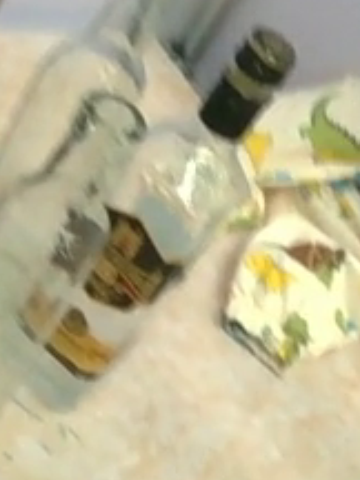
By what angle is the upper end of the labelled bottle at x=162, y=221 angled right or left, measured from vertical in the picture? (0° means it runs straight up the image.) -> Right by 32 degrees.
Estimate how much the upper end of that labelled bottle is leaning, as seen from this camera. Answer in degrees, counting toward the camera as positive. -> 30
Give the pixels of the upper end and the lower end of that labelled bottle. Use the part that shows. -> x=279, y=33 and x=47, y=408
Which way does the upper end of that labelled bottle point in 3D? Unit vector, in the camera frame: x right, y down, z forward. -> [0.47, -0.74, -0.48]
